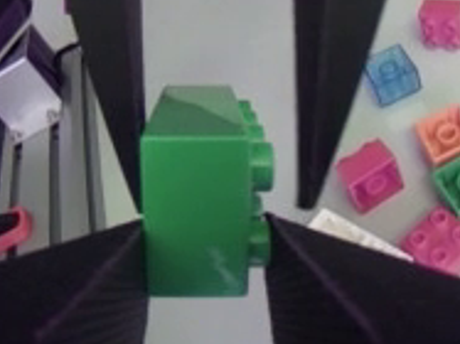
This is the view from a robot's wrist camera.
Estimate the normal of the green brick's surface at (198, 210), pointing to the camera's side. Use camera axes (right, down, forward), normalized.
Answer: [0.04, 0.07, -1.00]
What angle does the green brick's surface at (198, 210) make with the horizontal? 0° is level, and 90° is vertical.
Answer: 50°
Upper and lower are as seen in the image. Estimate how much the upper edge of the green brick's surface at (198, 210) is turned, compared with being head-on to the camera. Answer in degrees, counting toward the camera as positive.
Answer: 8
